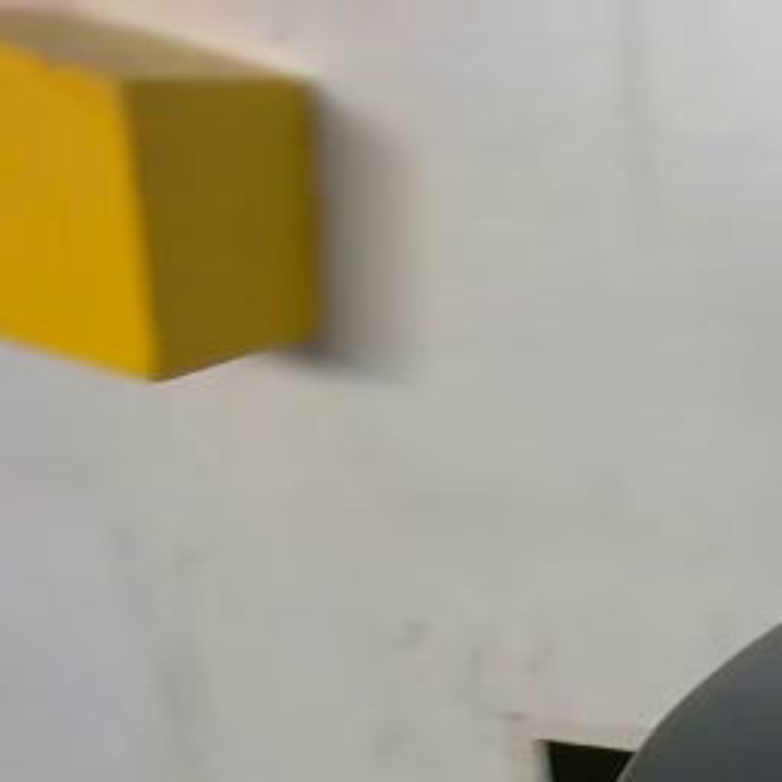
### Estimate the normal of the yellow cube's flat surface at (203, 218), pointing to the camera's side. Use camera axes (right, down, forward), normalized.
x=0.81, y=0.21, z=-0.54

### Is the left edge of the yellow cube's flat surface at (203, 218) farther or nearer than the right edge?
nearer

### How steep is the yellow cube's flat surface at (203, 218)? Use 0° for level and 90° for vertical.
86°

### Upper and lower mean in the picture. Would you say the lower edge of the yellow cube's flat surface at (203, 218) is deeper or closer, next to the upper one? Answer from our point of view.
deeper

